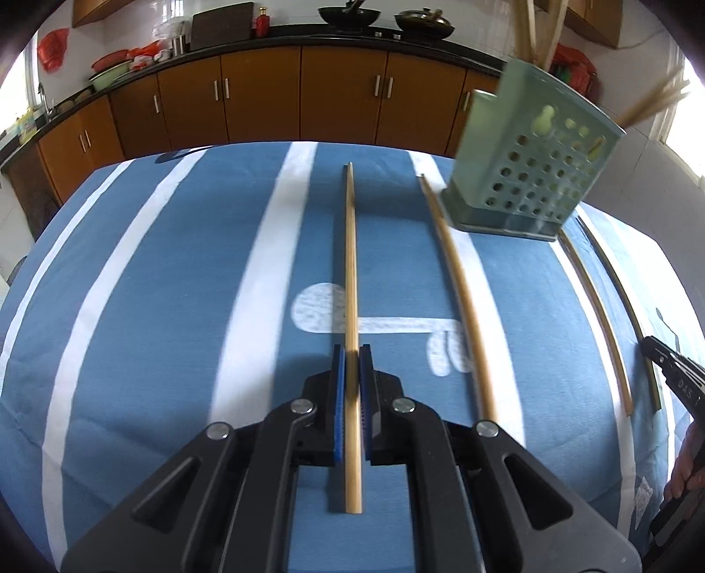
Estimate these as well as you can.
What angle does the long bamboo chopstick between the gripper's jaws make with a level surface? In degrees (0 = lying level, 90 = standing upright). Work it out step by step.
Ends: upper 350,163; lower 353,513
Axis, lower to upper (right, down, forward): [-0.01, -0.79, 0.61]
Up: [0.10, -0.60, -0.79]
Result: 1 degree

